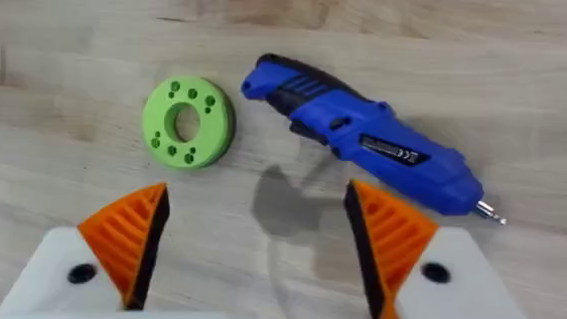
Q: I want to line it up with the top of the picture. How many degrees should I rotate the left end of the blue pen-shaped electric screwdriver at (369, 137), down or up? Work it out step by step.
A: Ends: left (254, 63); right (504, 224)
Result: Turn it down by 33°
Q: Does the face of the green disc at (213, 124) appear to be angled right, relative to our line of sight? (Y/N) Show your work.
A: Normal (right, down, forward): x=-0.20, y=0.01, z=-0.98
Result: N
